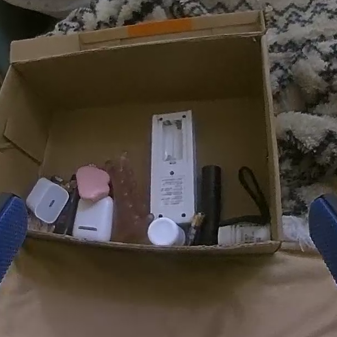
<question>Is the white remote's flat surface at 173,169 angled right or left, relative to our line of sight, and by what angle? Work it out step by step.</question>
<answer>Normal (right, down, forward): [-0.26, -0.35, -0.90]
Result: Left by 15°.</answer>
